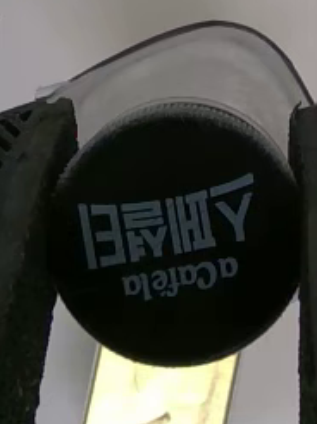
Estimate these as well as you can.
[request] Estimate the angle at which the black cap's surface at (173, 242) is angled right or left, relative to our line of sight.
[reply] 4° left
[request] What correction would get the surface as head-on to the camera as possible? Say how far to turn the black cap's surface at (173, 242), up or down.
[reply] turn it 20° up
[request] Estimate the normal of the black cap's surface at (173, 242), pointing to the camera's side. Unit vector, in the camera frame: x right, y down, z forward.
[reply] x=-0.08, y=0.30, z=-0.95
